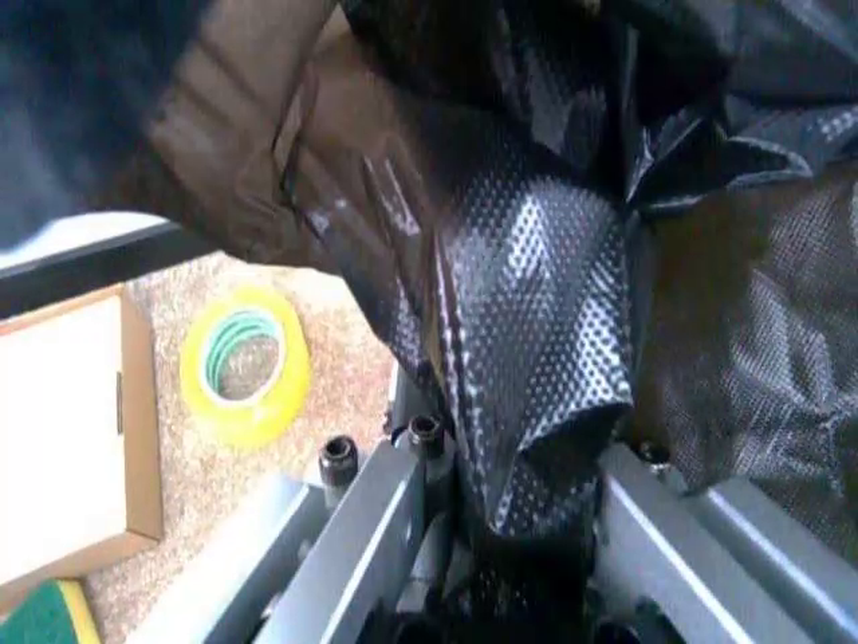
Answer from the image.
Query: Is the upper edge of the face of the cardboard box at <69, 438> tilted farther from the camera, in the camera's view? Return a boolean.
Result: True
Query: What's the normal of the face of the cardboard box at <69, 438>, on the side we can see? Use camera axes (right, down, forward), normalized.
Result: x=0.06, y=-0.51, z=-0.86
